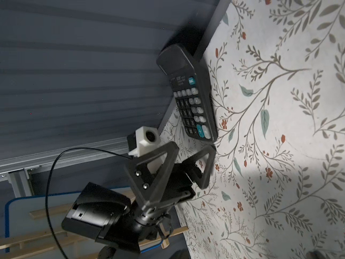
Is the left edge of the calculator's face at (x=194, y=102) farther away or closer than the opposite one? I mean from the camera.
Farther away.
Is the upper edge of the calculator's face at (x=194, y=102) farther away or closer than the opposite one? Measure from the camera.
Closer.
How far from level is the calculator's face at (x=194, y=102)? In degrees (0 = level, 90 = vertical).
12°.
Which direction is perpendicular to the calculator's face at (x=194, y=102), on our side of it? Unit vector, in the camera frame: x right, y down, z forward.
x=-0.85, y=0.36, z=-0.39
